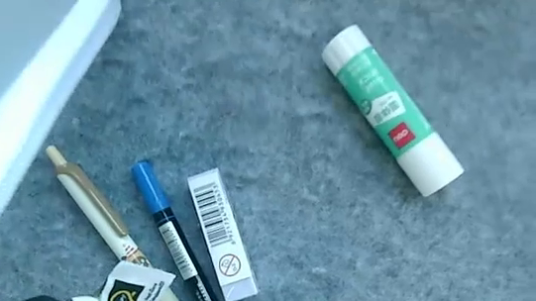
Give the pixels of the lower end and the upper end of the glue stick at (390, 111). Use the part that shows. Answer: (443, 188) and (338, 33)
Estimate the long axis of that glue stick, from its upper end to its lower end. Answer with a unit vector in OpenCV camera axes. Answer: (0.54, 0.82, -0.19)
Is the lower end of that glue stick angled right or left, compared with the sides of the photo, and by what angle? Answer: right by 34 deg
